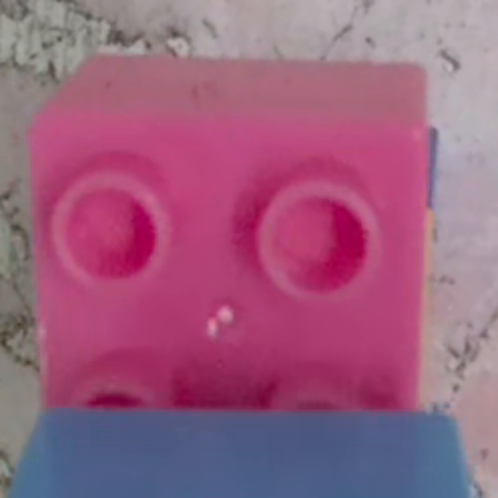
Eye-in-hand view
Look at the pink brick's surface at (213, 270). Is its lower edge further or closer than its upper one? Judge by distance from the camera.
further
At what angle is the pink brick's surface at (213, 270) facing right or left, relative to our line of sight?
3° left
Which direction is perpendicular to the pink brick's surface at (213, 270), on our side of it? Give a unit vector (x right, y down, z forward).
x=-0.02, y=0.21, z=-0.98
